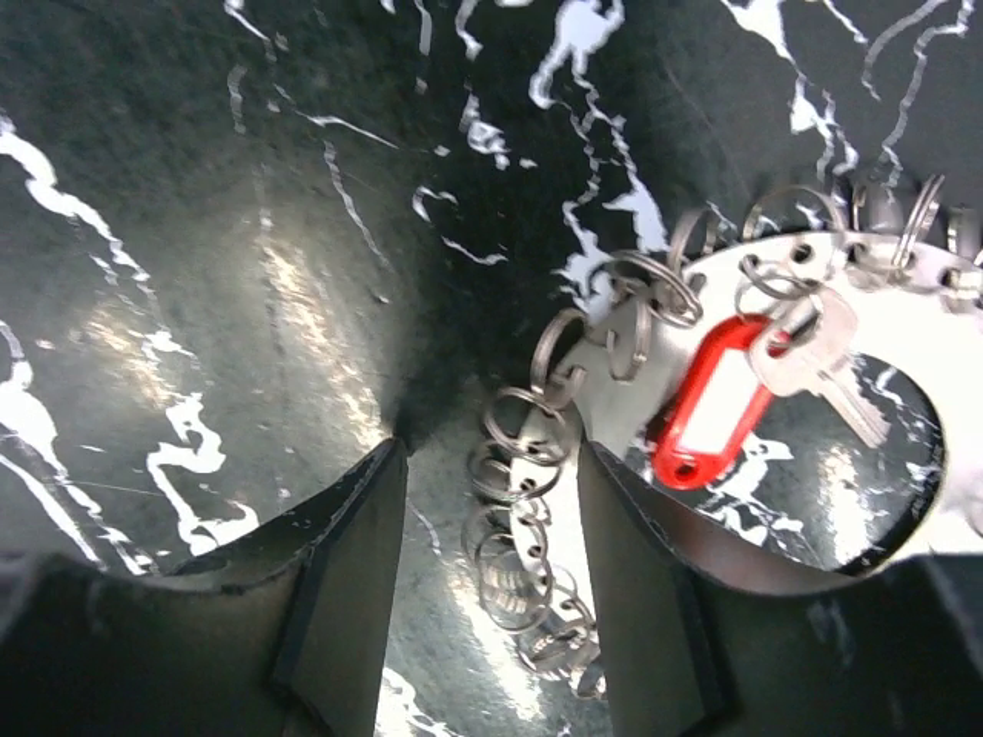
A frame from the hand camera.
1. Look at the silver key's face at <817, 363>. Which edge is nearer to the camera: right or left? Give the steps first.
Normal (right, down, forward): (0.27, 0.30, -0.91)
Result: Left
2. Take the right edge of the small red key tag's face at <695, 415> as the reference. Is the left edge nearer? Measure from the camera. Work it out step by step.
Normal (right, down, forward): (0.12, 0.47, -0.88)
Result: Yes
